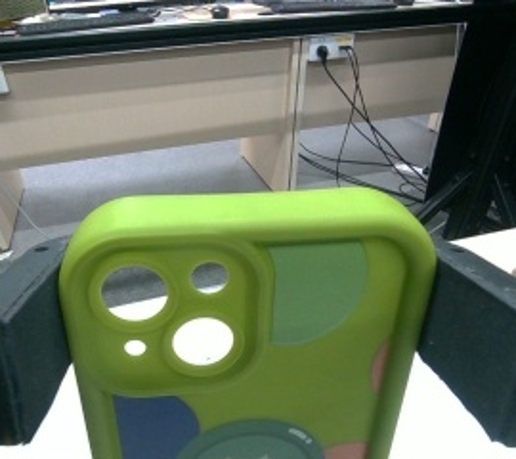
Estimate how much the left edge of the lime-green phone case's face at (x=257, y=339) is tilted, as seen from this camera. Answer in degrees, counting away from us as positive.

-11

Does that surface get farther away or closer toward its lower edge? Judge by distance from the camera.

Farther away

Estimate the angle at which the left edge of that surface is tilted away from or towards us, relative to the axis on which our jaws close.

3° towards

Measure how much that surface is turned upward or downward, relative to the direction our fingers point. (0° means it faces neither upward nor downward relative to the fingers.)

0°

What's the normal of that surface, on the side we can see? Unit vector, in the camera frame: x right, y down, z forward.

[0.17, 0.30, -0.94]

